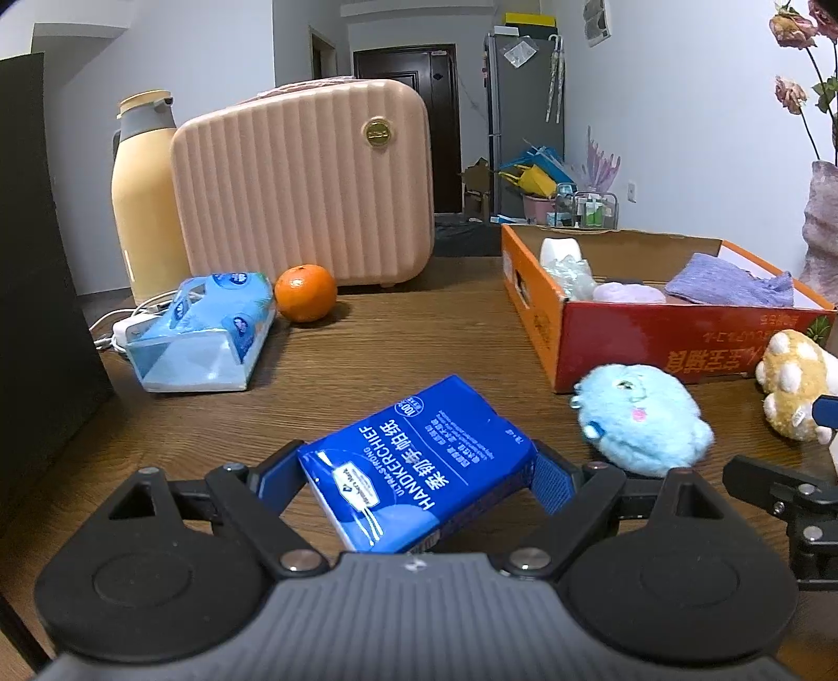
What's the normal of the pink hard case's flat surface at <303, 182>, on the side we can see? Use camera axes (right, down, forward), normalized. (-0.03, 0.48, -0.88)
